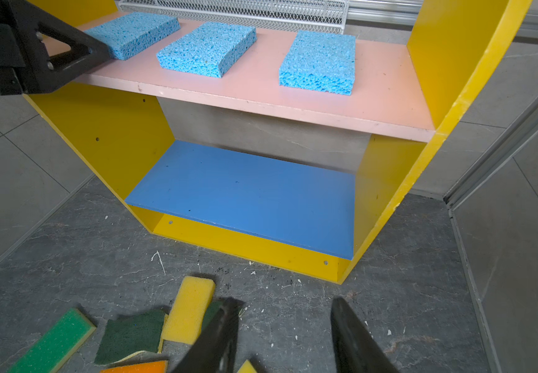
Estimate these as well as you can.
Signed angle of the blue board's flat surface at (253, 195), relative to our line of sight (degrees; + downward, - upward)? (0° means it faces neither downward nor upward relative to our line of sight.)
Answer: -38
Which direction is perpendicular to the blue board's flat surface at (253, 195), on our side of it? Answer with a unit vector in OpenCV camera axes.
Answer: (-0.05, -0.64, -0.77)
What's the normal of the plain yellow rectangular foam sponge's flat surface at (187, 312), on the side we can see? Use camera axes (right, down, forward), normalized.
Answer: (-0.04, -0.64, -0.77)
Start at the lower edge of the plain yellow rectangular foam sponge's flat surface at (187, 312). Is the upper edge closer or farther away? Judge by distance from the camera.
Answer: farther away
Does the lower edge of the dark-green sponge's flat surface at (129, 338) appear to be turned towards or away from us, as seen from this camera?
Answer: towards
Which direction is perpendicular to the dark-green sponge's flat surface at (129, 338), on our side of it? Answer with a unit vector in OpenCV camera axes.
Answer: (-0.06, -0.65, -0.76)
